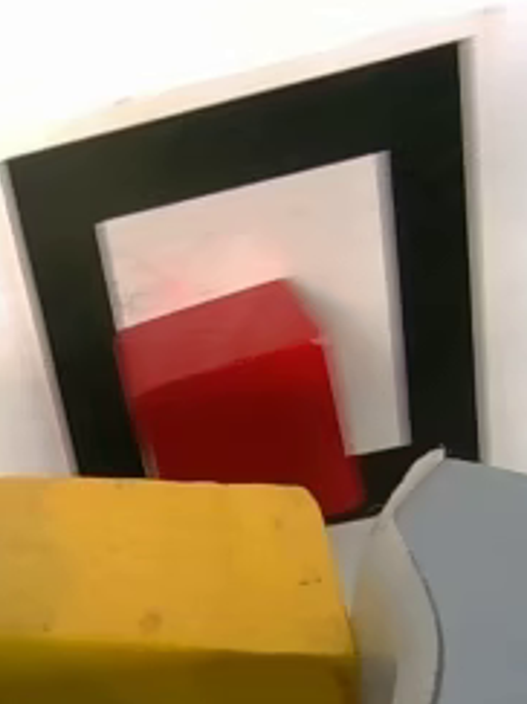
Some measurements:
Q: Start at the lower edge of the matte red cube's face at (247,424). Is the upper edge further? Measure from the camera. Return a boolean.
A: False
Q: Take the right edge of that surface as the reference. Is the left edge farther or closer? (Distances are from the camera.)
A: Closer.
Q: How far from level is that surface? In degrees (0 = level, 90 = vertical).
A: 2 degrees.
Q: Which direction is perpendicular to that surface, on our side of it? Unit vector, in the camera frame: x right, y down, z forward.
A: [0.17, 0.31, -0.94]
